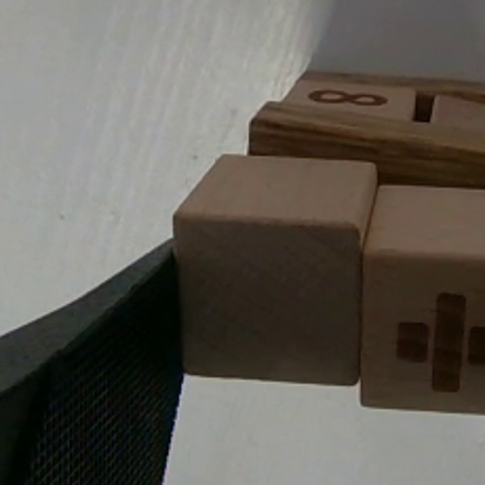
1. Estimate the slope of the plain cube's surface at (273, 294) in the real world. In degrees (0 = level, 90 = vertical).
3 deg.
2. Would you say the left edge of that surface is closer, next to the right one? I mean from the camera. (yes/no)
No.
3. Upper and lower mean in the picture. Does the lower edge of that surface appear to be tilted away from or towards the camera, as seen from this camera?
Away from the camera.
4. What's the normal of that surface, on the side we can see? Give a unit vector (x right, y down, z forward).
x=-0.23, y=0.37, z=-0.90
